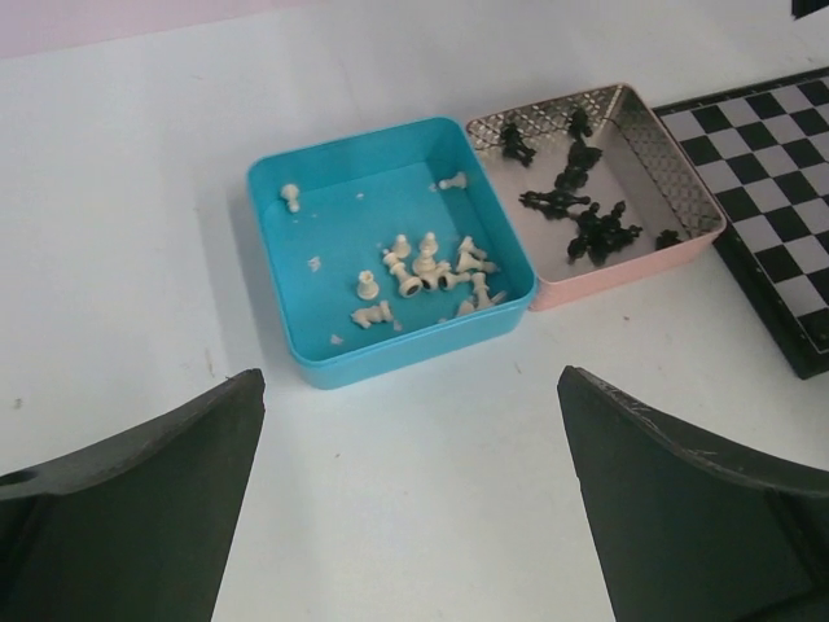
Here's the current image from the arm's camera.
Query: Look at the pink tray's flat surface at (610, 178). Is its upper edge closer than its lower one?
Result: No.
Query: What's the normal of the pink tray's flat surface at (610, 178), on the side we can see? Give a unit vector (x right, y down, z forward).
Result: [0.00, -0.41, -0.91]
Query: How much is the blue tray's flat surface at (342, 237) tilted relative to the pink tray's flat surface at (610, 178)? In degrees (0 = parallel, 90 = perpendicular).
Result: 1 degree.
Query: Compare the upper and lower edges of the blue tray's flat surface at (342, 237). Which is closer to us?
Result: The lower edge.
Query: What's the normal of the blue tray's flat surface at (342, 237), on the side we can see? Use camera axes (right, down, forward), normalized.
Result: [0.00, -0.43, -0.90]
